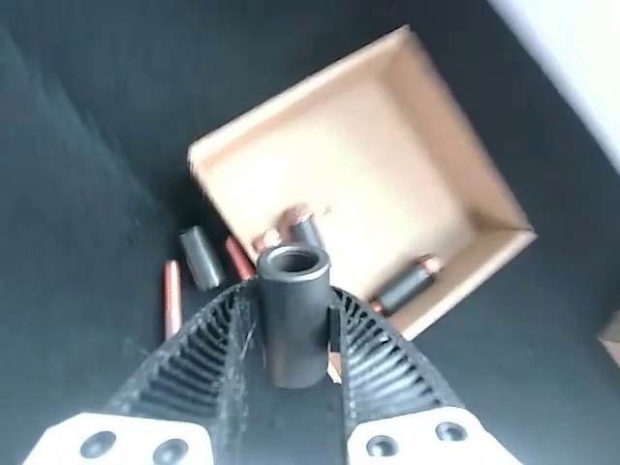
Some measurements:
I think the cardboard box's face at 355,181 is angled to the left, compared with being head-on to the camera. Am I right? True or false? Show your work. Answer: Normal (right, down, forward): (0.23, -0.05, -0.97)
Result: false
